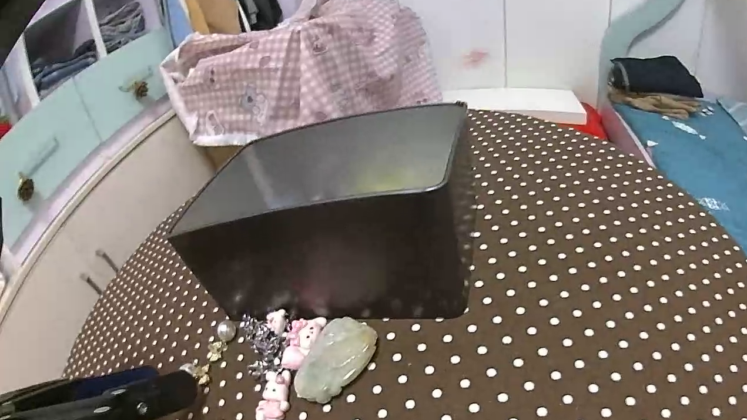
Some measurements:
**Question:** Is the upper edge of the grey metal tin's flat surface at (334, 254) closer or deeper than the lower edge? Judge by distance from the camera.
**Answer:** Closer.

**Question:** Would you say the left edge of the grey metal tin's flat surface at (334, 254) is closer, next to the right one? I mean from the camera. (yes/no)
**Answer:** No.

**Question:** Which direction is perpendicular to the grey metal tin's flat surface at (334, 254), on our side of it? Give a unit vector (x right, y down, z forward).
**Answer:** [-0.24, 0.58, -0.78]

